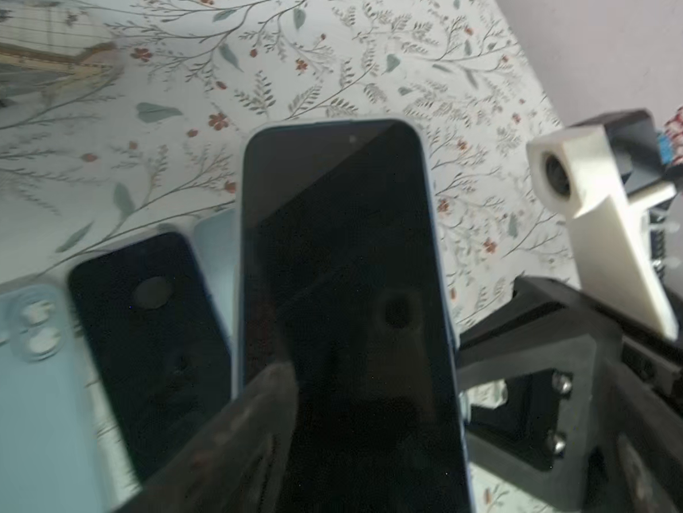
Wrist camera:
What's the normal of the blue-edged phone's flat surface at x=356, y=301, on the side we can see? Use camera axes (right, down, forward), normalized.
[-0.22, -0.11, -0.97]
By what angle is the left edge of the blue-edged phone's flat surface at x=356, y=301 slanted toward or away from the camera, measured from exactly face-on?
away from the camera by 10 degrees
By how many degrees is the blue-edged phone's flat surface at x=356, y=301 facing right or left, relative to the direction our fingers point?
right by 4 degrees
